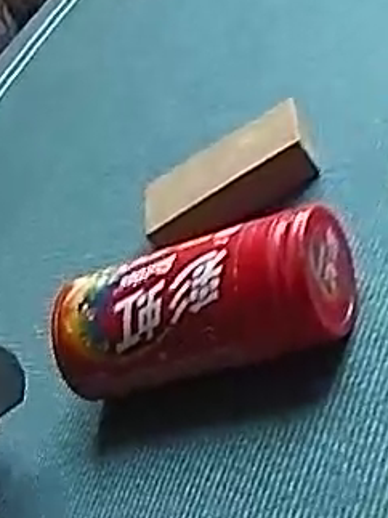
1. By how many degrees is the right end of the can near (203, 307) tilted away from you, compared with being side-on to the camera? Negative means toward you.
-34
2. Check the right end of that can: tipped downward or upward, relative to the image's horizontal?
up
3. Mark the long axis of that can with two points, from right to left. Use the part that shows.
(356, 262) and (53, 353)
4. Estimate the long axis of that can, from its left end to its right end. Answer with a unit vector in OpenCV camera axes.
[0.80, -0.25, -0.54]
